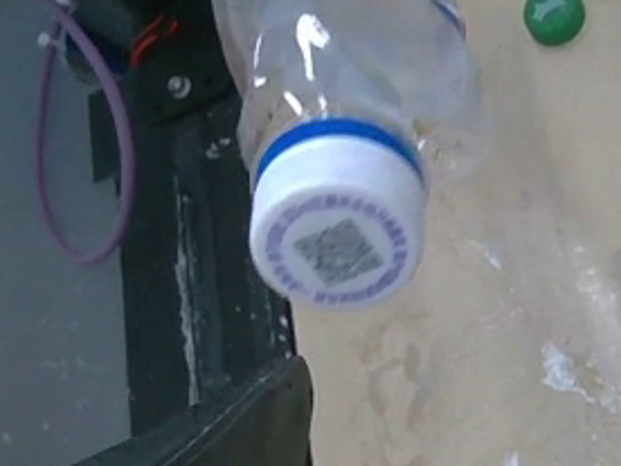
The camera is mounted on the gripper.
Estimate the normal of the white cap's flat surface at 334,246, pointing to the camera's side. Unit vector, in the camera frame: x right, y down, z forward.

x=-0.08, y=0.61, z=-0.79

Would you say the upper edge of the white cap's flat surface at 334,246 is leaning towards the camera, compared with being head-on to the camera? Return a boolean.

true

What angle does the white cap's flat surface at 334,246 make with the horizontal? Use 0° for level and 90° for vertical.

60°

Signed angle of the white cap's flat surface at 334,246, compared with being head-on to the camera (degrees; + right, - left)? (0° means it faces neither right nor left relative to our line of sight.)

-4

